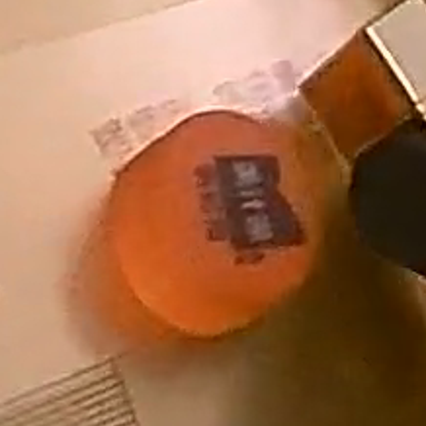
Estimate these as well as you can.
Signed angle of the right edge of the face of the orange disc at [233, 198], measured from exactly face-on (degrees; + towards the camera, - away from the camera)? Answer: -37
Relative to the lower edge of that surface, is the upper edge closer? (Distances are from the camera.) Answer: no
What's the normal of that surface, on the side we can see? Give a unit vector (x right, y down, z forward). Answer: x=0.54, y=-0.37, z=-0.76
